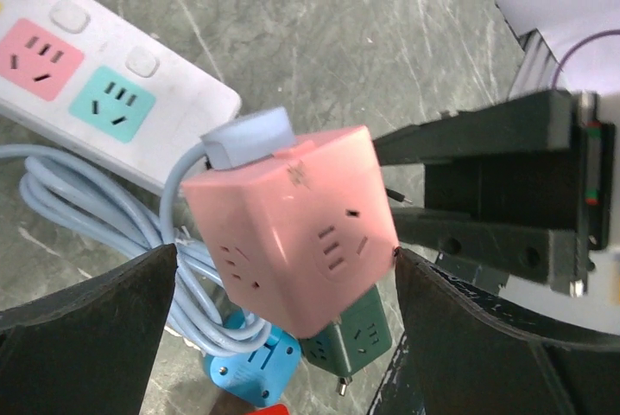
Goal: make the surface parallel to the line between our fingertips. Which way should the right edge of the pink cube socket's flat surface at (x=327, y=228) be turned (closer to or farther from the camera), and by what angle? turn it closer to the camera by 38 deg
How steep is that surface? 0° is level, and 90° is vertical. 10 deg
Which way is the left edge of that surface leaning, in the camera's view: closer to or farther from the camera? closer
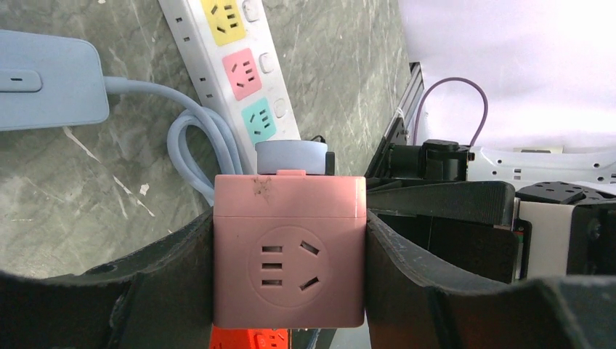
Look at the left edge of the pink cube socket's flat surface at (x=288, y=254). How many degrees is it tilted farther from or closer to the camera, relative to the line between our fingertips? closer by 2 deg
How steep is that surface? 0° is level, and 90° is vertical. 53 deg
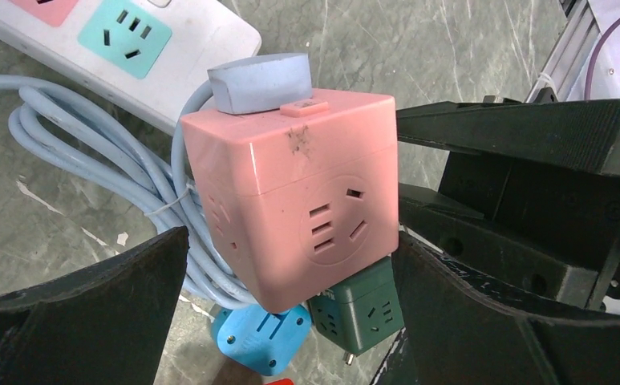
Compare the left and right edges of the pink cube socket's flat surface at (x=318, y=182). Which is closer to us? left
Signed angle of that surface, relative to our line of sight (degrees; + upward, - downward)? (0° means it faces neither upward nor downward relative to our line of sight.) -18
